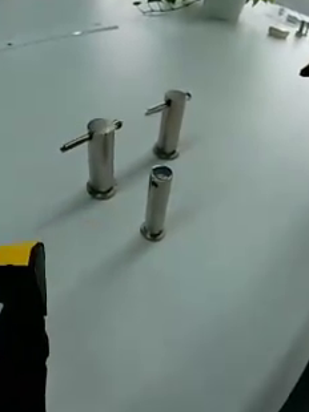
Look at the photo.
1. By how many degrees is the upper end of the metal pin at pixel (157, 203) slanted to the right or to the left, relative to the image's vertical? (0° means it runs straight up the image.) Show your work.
Ends: upper (162, 165); lower (151, 241)
Result: 8 deg right
